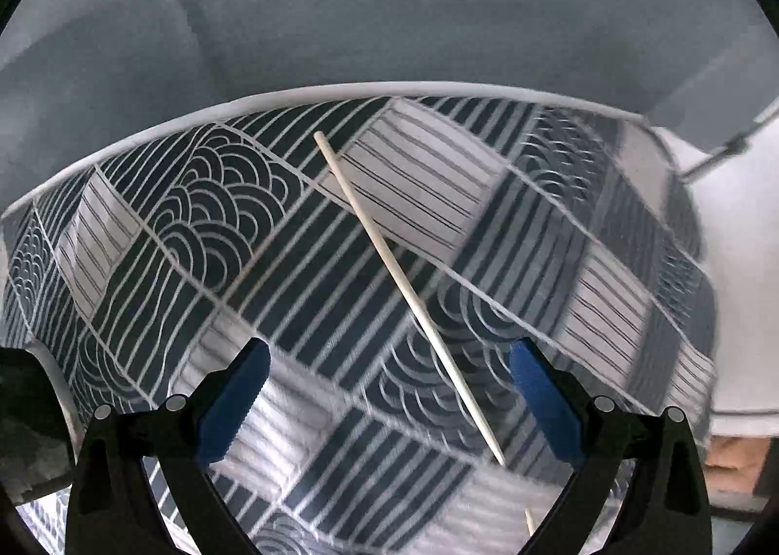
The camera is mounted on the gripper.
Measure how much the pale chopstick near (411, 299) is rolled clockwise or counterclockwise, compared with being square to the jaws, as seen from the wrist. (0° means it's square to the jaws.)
32 deg counterclockwise
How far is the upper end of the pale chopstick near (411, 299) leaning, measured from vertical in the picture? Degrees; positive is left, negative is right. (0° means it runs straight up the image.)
30
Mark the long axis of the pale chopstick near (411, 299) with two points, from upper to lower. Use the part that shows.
(315, 132) and (506, 464)
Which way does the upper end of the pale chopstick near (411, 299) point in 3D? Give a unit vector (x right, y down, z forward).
(-0.49, -0.87, 0.09)
